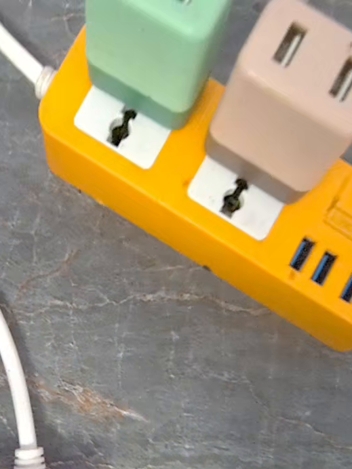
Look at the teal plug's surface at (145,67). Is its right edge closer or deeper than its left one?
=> closer
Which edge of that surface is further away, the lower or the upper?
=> the lower edge
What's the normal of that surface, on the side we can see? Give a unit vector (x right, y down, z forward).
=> (-0.46, 0.81, -0.36)
